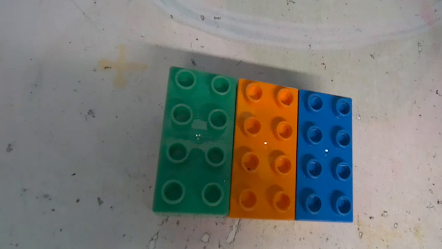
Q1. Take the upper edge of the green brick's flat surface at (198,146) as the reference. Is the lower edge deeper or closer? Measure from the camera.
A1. closer

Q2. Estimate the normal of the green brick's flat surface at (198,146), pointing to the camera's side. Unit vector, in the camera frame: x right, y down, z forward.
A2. (0.11, -0.31, -0.94)

